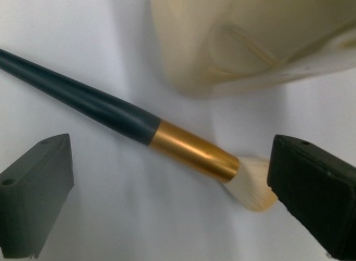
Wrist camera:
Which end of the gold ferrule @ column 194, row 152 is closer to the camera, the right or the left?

the left end

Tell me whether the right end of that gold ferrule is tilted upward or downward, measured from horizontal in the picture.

downward

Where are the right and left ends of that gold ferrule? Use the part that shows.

column 236, row 172 and column 155, row 133

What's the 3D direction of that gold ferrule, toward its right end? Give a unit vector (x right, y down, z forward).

(0.89, 0.43, 0.11)

